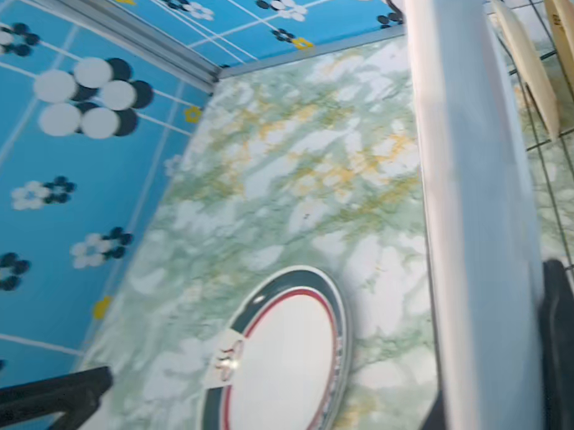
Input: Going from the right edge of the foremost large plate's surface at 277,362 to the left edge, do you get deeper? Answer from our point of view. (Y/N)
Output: Y
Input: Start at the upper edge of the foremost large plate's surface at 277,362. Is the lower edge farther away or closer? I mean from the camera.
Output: Closer.
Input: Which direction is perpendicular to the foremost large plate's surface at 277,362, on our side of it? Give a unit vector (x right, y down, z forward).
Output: x=-0.68, y=-0.31, z=-0.66
